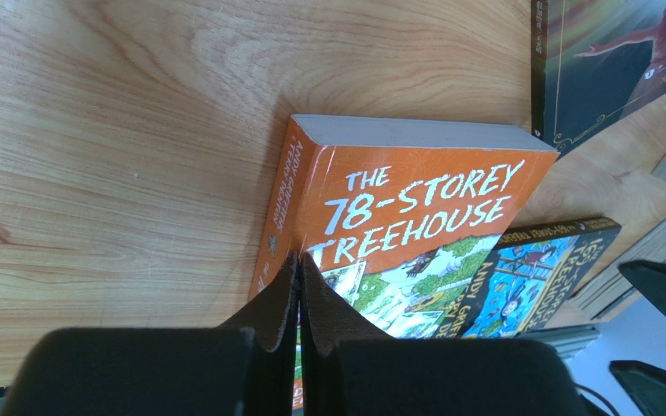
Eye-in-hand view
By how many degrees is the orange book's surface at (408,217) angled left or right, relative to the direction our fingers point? Right by 24 degrees.
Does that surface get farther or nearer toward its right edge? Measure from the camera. Farther.
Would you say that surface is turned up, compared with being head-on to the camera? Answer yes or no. No.
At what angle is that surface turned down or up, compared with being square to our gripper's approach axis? Up by 10 degrees.
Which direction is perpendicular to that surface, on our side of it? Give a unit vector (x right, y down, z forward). x=0.45, y=0.59, z=-0.67
